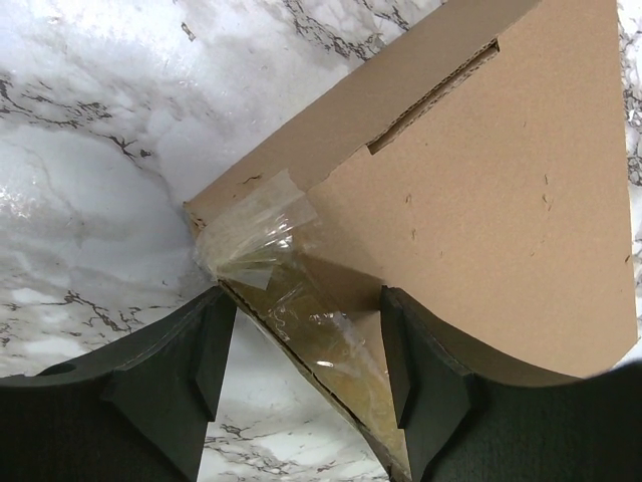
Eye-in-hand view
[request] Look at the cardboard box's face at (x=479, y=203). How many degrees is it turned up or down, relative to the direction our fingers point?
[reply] Up by 27°.
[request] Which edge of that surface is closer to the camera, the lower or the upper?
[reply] The upper edge.
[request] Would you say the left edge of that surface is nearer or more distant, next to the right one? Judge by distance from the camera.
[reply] Nearer.
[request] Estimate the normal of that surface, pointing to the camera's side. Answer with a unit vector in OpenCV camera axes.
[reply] [0.44, 0.33, -0.84]
